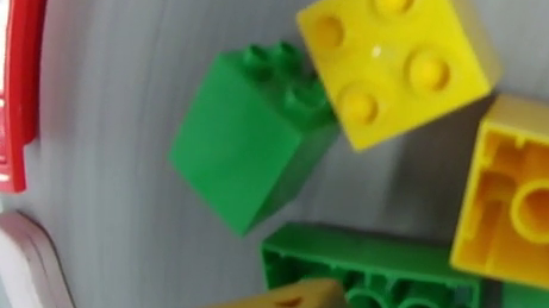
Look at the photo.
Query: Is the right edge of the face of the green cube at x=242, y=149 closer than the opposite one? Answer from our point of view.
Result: Yes.
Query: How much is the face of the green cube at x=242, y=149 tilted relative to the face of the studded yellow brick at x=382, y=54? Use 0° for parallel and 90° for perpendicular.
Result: 0 degrees.
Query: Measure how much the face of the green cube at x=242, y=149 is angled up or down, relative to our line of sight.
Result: Down by 19 degrees.
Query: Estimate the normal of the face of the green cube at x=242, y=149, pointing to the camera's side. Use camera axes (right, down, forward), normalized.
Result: x=-0.51, y=0.27, z=-0.82
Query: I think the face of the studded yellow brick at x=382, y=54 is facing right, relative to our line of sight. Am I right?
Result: No.
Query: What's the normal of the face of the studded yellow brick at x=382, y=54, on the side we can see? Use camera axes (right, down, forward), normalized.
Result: x=-0.51, y=0.27, z=-0.82
